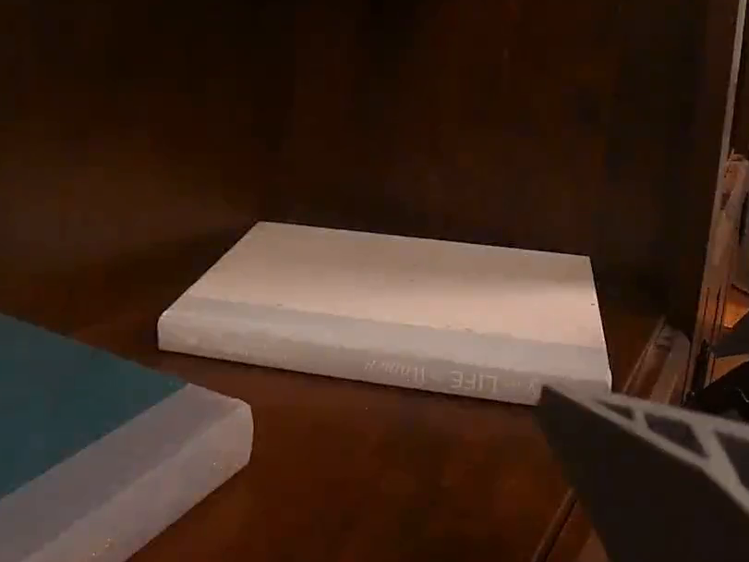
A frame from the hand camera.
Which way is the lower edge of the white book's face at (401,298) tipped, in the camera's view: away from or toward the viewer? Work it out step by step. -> Normal (right, down, forward): (0.06, -0.93, -0.37)
Result: toward
